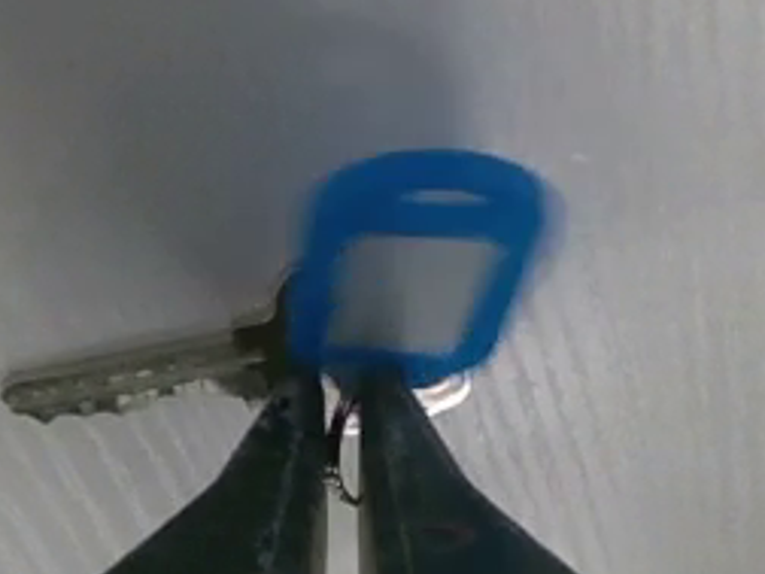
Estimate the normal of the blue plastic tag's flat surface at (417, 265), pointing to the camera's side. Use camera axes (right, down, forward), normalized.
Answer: (0.07, 0.59, -0.80)
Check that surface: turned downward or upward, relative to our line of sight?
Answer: down
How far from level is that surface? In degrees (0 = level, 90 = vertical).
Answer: 1°
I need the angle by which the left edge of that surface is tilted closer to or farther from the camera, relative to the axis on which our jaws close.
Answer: closer by 3°
